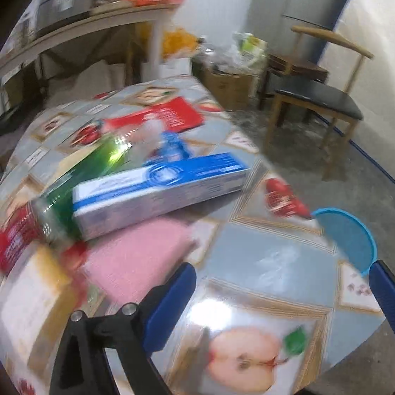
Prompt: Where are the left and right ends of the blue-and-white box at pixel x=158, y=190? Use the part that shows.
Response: x=74, y=218 and x=247, y=167

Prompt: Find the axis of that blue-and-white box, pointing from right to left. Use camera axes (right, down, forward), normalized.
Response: x=-0.87, y=0.27, z=-0.42

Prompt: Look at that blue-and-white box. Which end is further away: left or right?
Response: The right end

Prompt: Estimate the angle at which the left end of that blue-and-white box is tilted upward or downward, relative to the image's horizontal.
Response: 17 degrees downward

